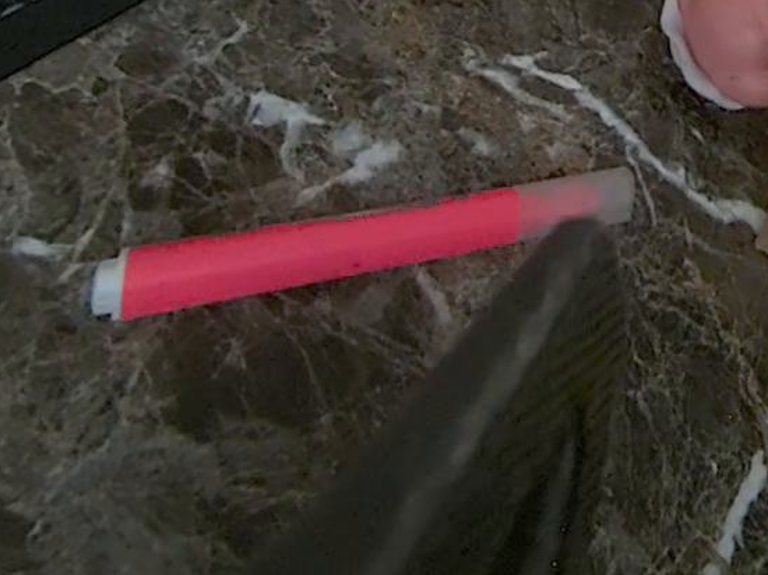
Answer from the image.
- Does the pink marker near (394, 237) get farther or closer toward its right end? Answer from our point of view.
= Farther.
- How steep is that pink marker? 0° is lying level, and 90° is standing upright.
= 1°.
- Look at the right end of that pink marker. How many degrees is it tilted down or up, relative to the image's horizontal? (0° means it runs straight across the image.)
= Up by 12°.
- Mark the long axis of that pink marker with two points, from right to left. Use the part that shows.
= (633, 188) and (90, 299)
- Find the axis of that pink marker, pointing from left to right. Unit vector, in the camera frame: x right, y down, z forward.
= (0.98, -0.10, 0.15)
